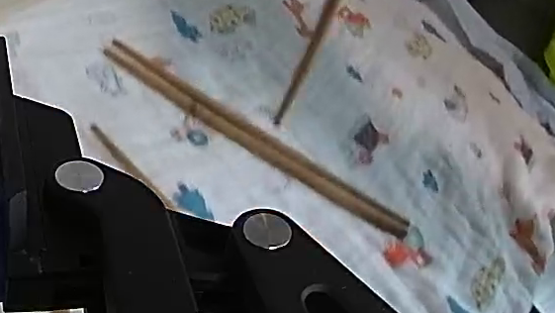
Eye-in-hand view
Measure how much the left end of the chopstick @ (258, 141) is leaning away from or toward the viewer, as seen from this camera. Toward the viewer by 5 degrees
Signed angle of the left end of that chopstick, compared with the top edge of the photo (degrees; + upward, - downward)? 32
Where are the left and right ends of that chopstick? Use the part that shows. (106, 44) and (407, 234)
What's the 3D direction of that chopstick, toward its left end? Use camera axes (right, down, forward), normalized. [-0.84, -0.54, -0.12]
